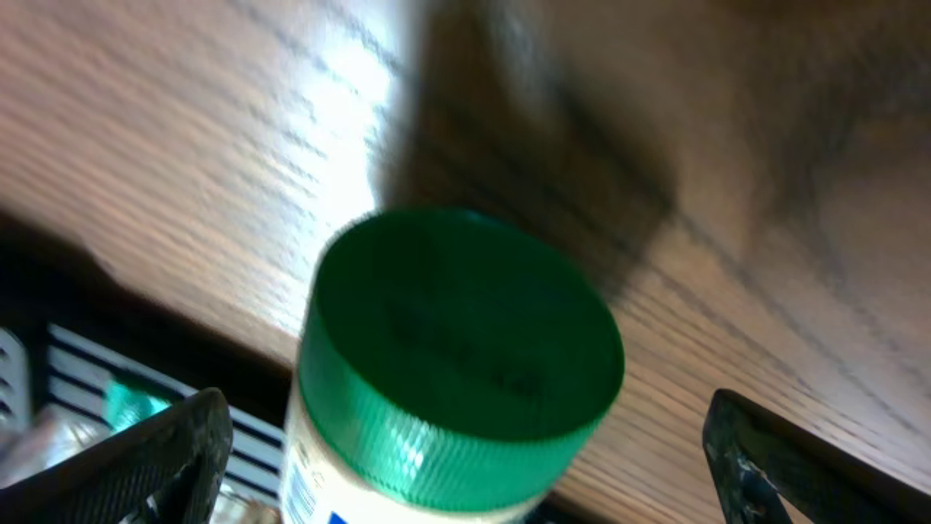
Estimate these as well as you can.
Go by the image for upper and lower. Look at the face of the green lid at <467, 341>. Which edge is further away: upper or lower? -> the upper edge
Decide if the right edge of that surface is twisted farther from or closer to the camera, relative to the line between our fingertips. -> farther from the camera
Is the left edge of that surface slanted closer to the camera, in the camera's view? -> yes
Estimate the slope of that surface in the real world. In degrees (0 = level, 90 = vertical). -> 82°
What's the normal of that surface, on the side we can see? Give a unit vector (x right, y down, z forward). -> [0.30, -0.66, -0.69]
